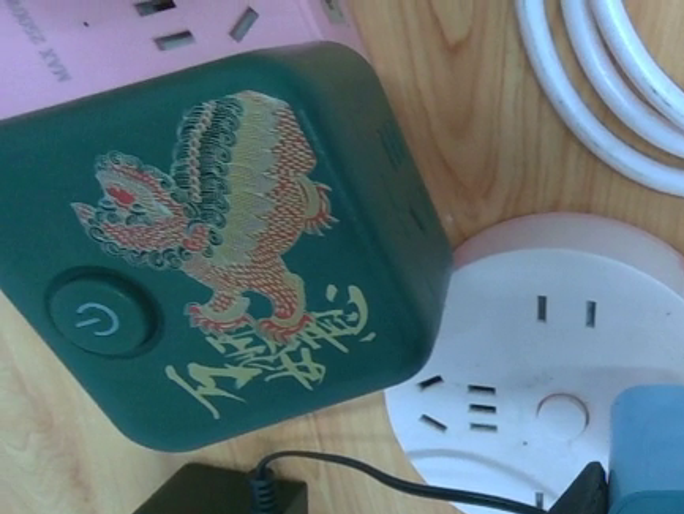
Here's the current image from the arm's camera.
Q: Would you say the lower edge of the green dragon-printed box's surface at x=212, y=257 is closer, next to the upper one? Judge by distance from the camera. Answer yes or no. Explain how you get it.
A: Normal (right, down, forward): (-0.20, 0.32, -0.93)
Result: no
